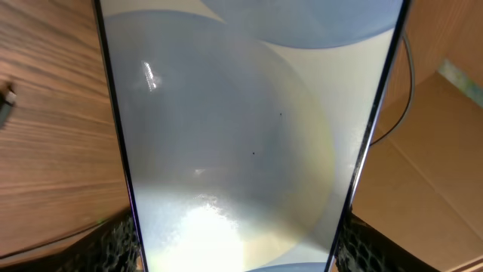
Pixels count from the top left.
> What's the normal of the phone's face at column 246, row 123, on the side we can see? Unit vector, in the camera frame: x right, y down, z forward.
x=0.02, y=0.41, z=-0.91
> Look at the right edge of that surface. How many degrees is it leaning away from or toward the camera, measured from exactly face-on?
Away by 2 deg.
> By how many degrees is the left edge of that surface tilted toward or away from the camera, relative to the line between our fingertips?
Toward by 1 deg.
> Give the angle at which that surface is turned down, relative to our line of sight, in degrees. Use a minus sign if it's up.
21
